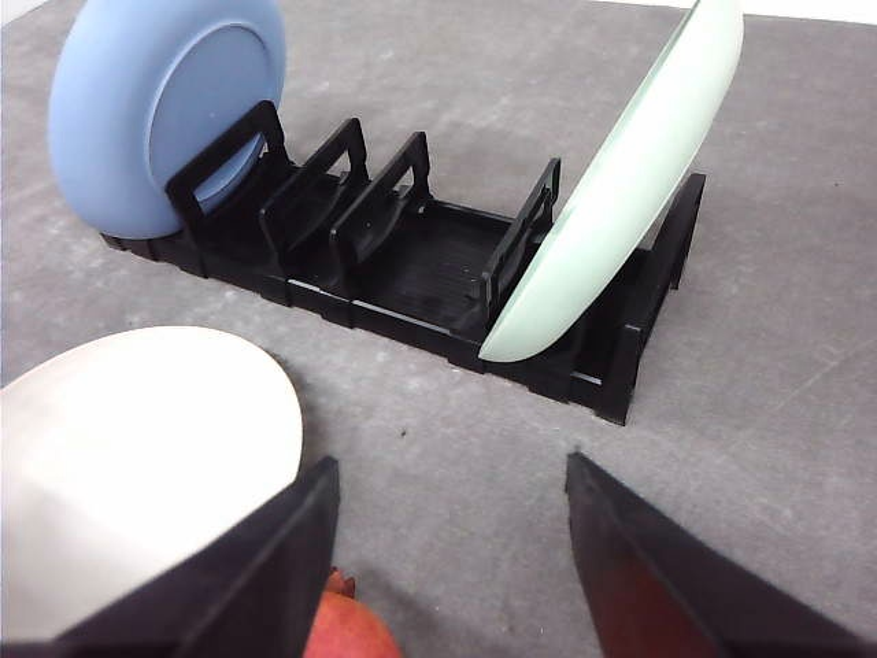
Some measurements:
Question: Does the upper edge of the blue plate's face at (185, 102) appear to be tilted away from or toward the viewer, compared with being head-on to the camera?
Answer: toward

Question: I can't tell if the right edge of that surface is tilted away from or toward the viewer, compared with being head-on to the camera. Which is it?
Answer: away

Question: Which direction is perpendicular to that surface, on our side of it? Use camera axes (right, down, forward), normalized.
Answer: (0.85, 0.53, -0.09)

